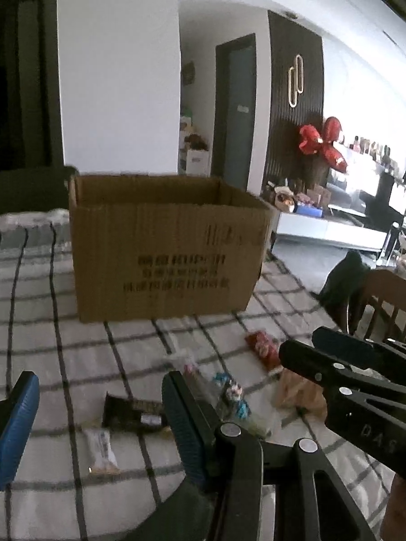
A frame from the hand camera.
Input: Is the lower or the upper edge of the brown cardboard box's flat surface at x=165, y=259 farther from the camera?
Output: Lower
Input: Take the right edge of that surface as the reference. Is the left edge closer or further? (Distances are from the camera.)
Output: Closer
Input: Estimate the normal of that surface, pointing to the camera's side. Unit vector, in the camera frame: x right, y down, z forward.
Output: [0.35, 0.55, -0.76]
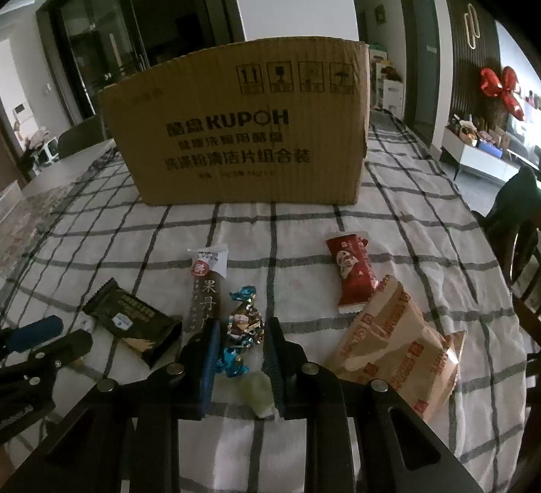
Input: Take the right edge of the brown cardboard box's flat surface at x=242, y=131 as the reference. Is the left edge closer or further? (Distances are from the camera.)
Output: Further
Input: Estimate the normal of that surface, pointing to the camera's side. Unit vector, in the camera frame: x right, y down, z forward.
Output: [-0.13, 0.76, -0.64]
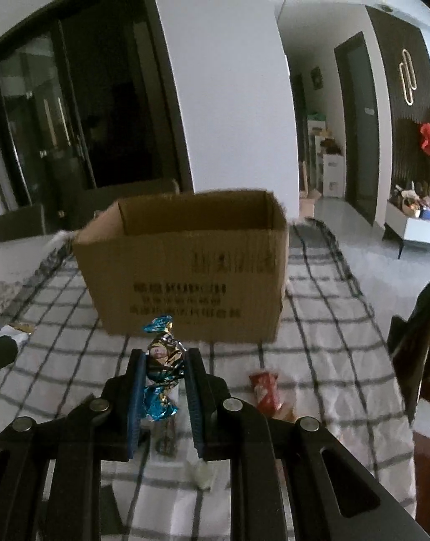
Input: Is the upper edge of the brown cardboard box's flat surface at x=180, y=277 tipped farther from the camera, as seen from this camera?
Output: No
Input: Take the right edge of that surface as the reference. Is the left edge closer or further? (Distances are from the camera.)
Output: Further
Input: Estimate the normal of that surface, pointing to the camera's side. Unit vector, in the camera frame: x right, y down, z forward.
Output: [-0.09, 0.56, -0.82]
